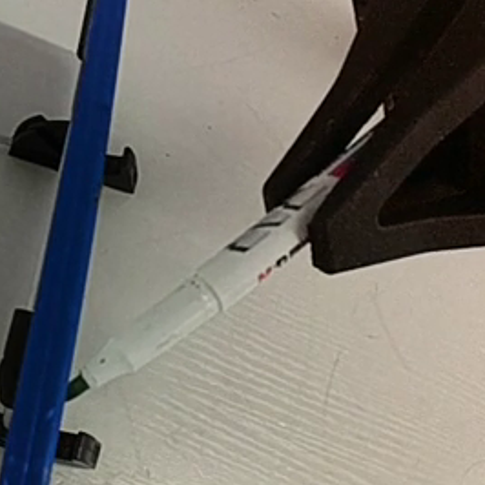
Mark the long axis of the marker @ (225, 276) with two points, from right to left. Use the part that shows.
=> (374, 144) and (69, 399)
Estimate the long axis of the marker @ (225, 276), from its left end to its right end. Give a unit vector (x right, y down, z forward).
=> [0.73, -0.60, 0.33]
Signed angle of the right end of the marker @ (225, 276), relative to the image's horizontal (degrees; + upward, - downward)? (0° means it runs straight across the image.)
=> 40
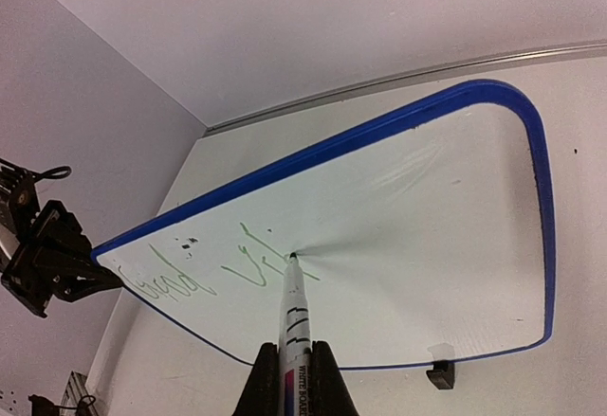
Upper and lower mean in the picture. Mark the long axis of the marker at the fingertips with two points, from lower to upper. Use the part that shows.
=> (295, 415) and (294, 253)
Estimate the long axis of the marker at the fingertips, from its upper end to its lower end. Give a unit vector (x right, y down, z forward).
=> [0.03, 0.31, -0.95]
